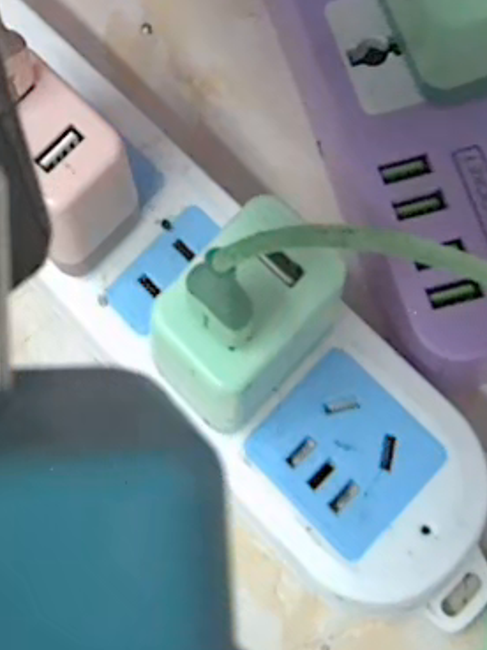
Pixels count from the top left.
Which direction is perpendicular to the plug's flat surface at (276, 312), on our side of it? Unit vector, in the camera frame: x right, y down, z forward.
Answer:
[0.02, -0.27, -0.96]
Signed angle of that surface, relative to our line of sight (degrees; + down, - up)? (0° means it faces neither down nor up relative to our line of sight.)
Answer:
-16
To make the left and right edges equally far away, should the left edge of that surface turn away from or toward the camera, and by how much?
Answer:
turn it away from the camera by 3 deg
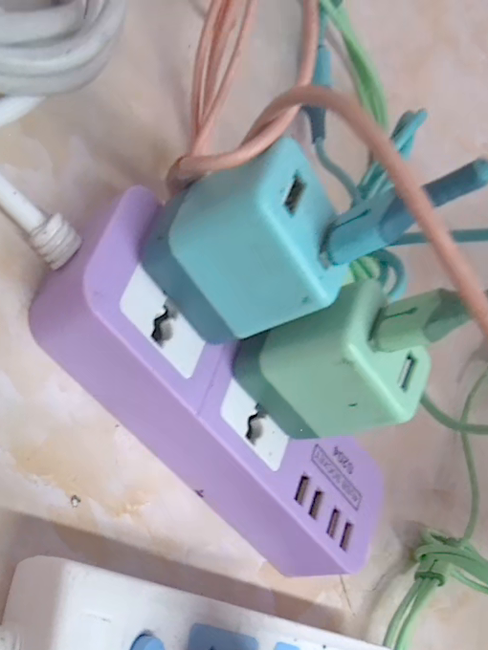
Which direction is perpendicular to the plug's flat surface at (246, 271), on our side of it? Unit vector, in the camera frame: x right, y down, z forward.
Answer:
[-0.25, 0.70, -0.67]
